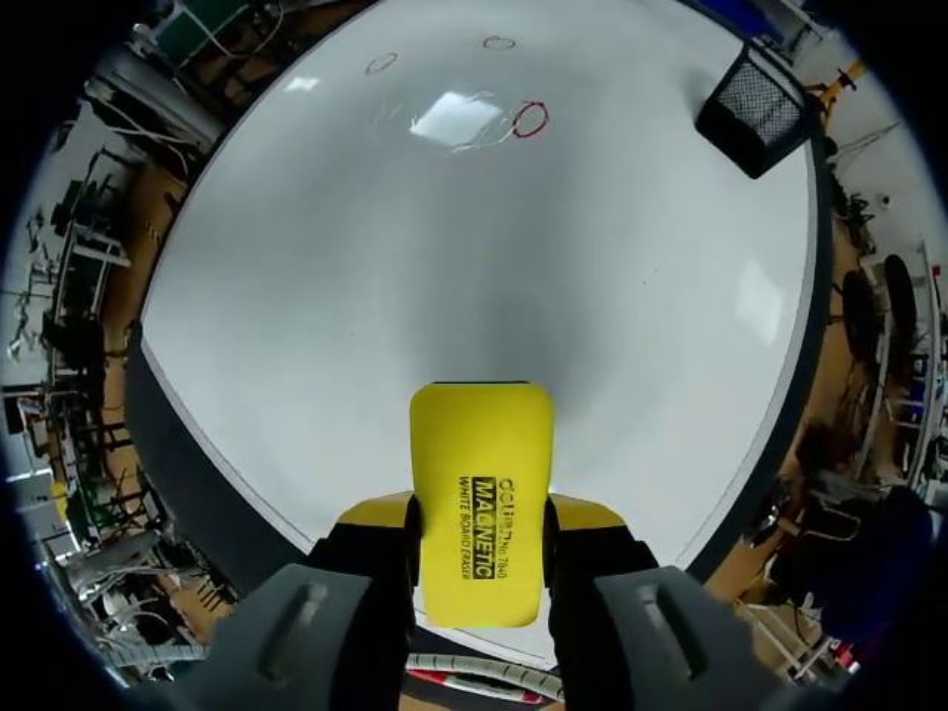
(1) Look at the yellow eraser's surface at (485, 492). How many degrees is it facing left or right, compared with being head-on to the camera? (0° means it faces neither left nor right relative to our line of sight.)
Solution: 1 degree left.
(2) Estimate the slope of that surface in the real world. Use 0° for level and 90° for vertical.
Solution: 7 degrees.
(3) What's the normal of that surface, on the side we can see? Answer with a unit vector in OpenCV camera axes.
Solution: [-0.04, -0.13, -0.99]
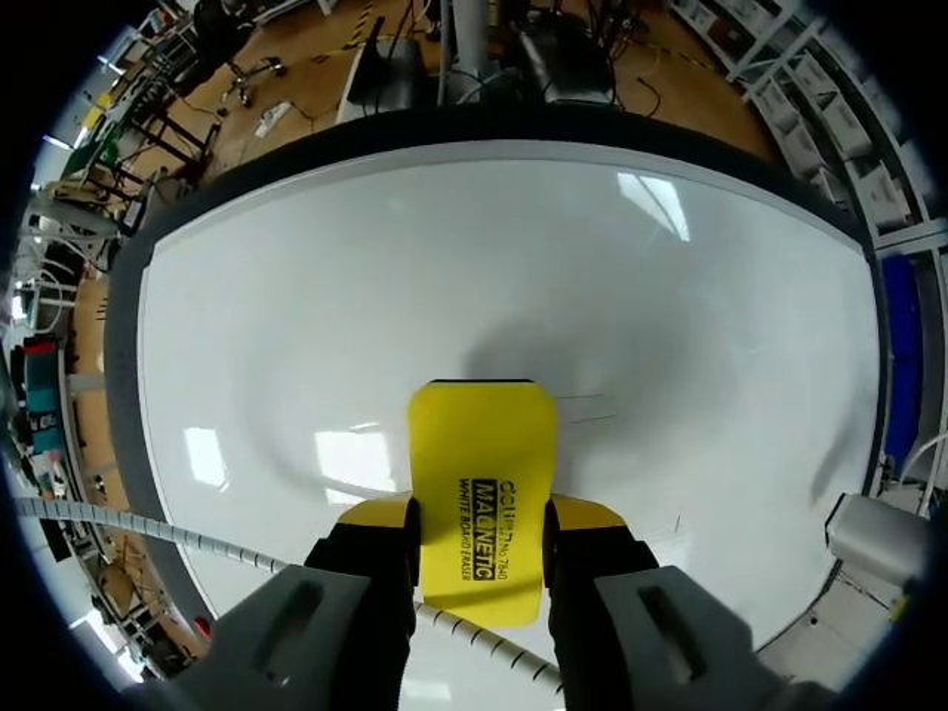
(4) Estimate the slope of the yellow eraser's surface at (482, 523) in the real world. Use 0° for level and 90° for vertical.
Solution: 1 degree.
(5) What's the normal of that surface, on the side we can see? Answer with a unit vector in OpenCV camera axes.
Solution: [-0.05, -0.01, -1.00]
